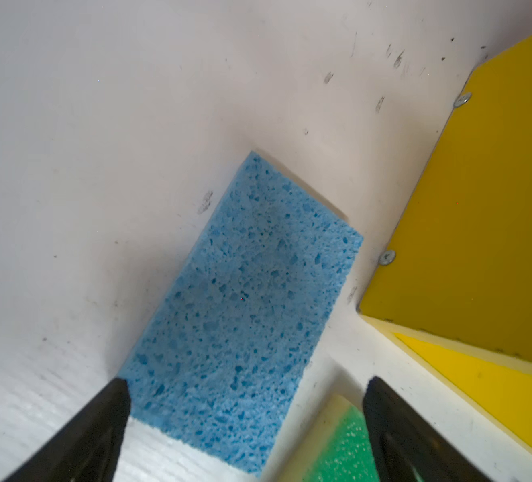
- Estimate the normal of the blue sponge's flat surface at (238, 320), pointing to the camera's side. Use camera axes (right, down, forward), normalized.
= (0.34, -0.10, -0.94)
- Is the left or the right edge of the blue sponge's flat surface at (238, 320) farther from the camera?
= the right edge
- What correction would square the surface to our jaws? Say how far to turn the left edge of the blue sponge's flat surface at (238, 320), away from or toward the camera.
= turn it 15° away from the camera
